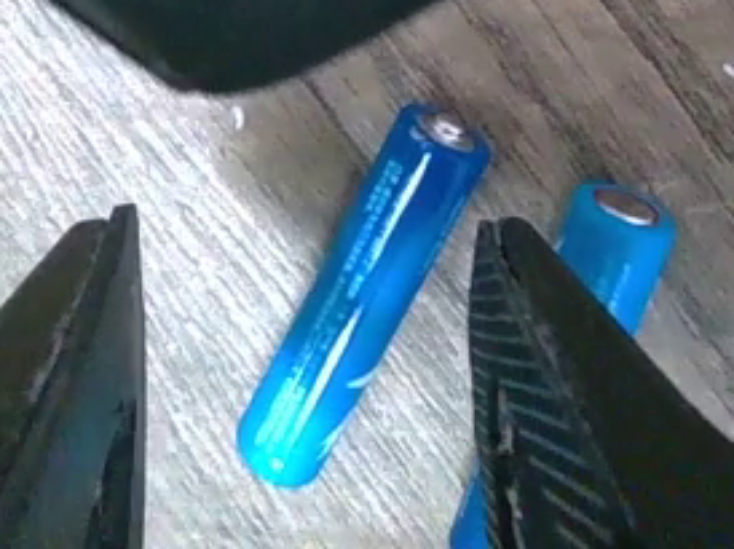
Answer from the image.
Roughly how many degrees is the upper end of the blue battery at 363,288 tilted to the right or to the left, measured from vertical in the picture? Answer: 29° right.
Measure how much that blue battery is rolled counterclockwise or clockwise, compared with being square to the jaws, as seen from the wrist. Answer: 26° CW.
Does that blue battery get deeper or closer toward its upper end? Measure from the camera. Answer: Closer.
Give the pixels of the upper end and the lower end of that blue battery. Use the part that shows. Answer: 458,118 and 259,475
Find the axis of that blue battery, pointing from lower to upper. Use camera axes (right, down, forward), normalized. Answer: [0.44, -0.76, -0.48]
